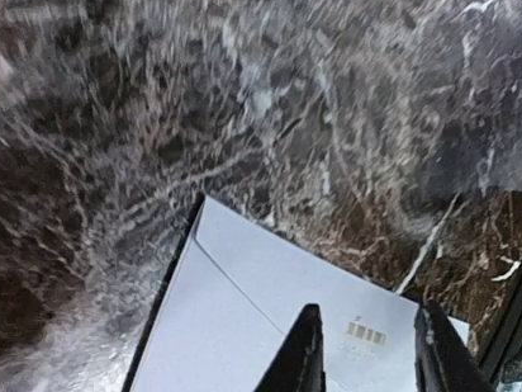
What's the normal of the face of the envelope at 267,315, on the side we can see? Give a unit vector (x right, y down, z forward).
[0.56, -0.02, -0.83]
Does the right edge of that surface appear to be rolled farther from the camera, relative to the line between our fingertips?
Yep
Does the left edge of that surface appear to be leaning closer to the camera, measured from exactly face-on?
Yep
